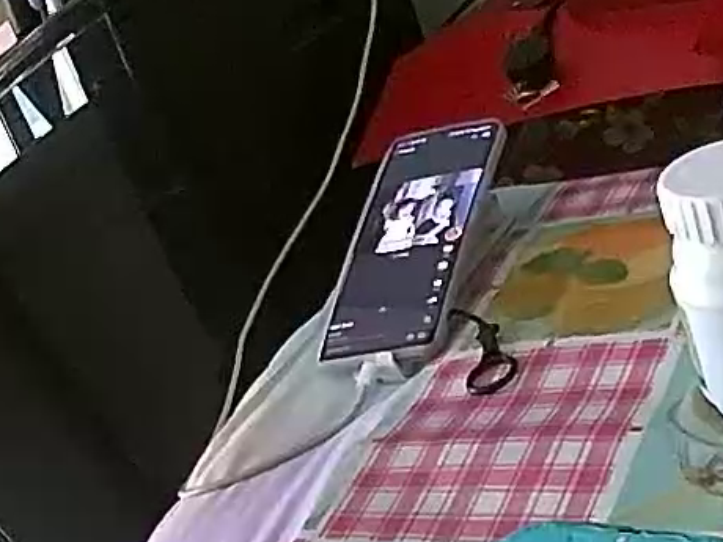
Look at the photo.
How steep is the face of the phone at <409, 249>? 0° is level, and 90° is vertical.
23 degrees
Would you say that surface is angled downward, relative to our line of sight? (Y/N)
N
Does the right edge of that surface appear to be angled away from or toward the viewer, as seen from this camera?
toward
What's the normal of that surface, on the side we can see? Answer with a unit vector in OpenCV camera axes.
(-0.49, -0.57, -0.66)
